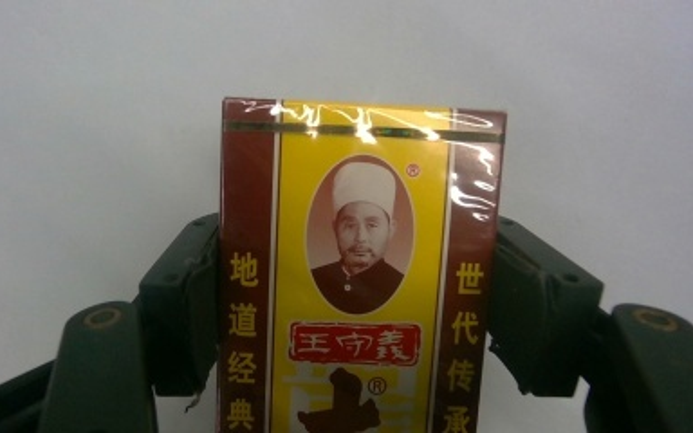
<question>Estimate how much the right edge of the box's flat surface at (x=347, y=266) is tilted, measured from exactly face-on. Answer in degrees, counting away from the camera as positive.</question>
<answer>6</answer>
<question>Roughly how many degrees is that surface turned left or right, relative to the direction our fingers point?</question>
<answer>Right by 1 deg</answer>
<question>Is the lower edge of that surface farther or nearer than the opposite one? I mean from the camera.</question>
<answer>Farther</answer>
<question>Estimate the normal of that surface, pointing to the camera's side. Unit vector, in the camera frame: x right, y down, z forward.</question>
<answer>[0.10, 0.13, -0.99]</answer>
